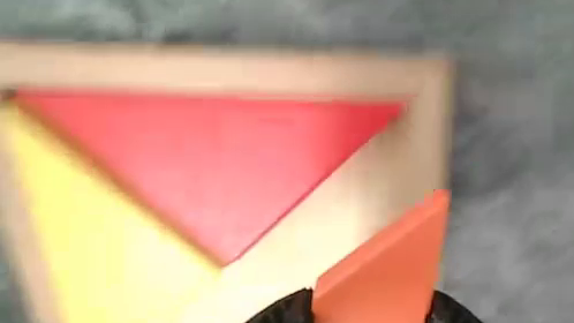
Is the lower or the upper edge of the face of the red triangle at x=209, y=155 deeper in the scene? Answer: The lower edge.
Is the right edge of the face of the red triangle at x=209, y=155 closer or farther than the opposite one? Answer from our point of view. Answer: Closer.
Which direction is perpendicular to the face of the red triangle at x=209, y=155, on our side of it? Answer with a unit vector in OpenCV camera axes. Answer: [-0.17, 0.33, -0.93]
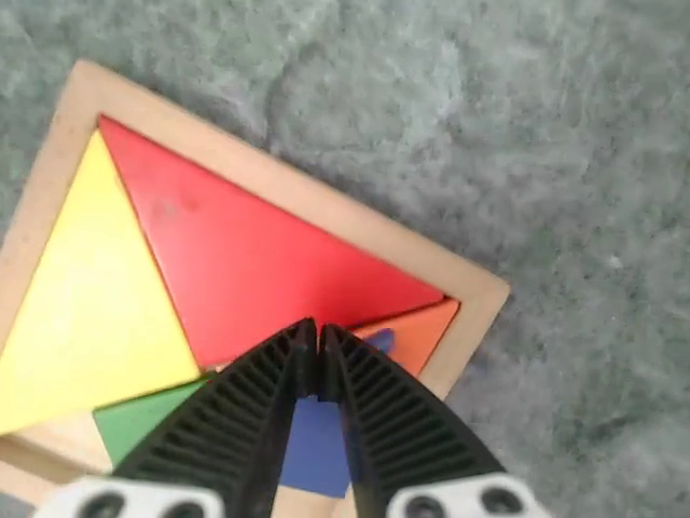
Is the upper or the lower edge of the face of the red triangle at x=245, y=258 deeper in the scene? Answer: The lower edge.
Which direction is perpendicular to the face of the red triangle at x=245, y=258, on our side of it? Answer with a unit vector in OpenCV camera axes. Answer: [0.03, 0.24, -0.97]
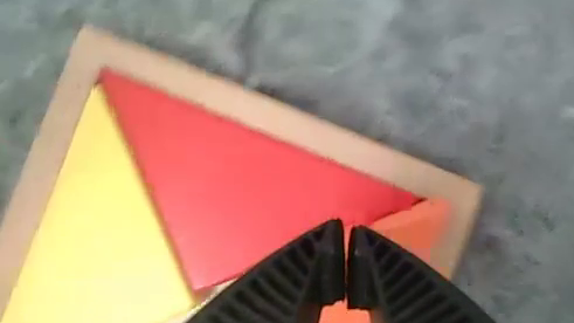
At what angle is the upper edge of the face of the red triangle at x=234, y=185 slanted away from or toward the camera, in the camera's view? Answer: 3 degrees toward the camera.
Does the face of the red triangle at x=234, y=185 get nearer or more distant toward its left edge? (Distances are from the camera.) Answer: More distant.
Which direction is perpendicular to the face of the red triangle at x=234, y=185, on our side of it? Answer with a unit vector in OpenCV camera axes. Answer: [-0.17, 0.01, -0.99]
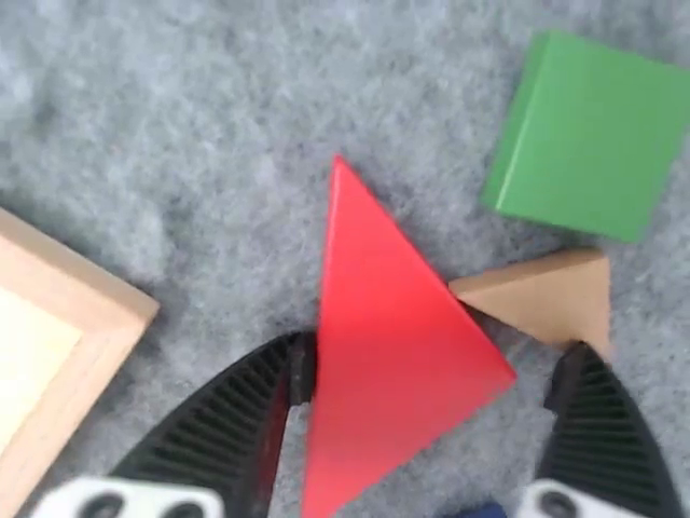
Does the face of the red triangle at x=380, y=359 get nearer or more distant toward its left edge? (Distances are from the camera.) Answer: Nearer.
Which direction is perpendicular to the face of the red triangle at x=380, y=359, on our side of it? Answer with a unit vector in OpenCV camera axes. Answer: [0.09, 0.37, -0.92]
